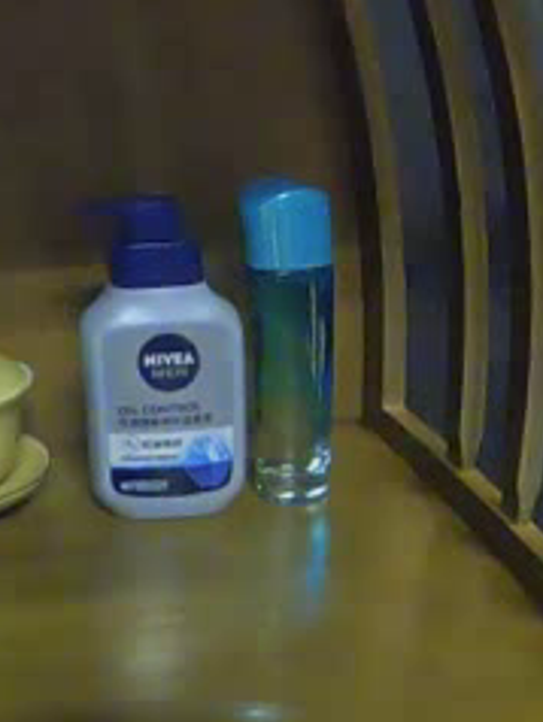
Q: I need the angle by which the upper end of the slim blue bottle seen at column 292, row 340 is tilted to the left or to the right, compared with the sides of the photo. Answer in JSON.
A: {"direction": "left", "degrees": 1}
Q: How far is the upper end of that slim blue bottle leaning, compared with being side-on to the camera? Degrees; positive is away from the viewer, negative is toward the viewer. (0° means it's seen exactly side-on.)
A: -18
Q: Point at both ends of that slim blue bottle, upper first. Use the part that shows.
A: column 280, row 180 and column 288, row 500
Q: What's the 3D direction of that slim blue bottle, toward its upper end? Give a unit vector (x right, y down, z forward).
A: (0.02, -0.95, -0.32)
